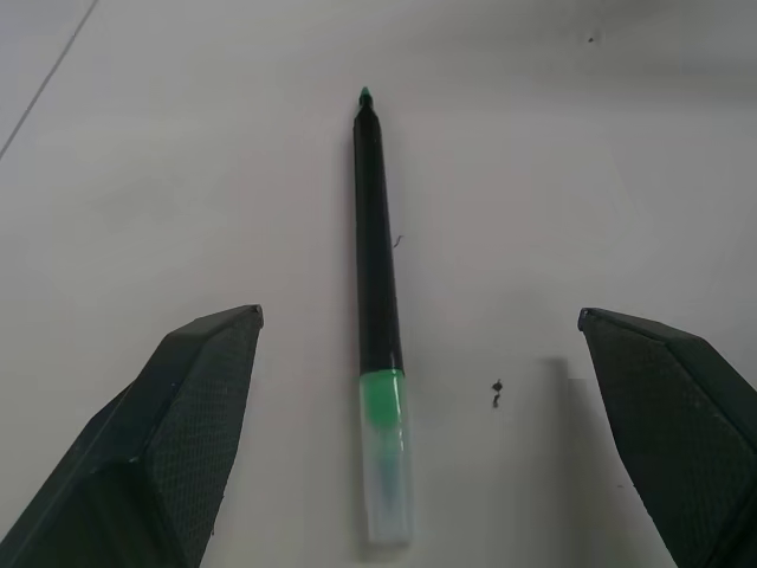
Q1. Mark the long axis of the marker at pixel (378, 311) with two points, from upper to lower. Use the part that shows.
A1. (365, 88) and (392, 545)

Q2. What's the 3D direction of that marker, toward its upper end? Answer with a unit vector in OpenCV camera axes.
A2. x=-0.05, y=-0.87, z=0.49

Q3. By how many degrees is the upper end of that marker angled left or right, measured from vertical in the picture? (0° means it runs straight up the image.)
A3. left by 3°

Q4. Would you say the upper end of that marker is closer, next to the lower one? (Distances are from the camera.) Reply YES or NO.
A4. NO

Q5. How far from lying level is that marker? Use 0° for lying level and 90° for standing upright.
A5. 2°

